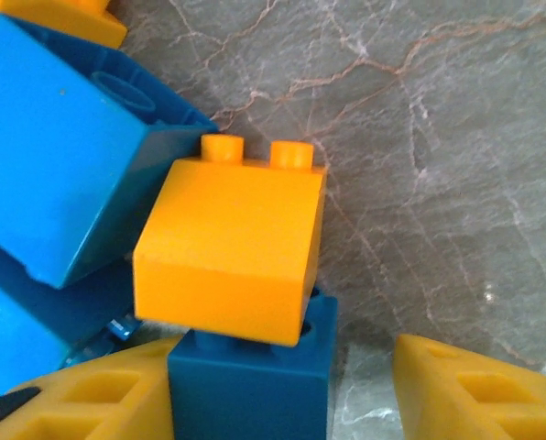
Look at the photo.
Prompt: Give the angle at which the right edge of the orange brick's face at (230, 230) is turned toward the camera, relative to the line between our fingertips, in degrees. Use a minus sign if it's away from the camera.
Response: 4

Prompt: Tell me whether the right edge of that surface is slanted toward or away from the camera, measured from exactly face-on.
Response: toward

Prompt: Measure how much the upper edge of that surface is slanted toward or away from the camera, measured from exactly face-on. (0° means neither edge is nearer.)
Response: away by 26°

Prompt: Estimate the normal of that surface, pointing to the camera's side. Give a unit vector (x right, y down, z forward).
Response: x=-0.13, y=-0.46, z=-0.88

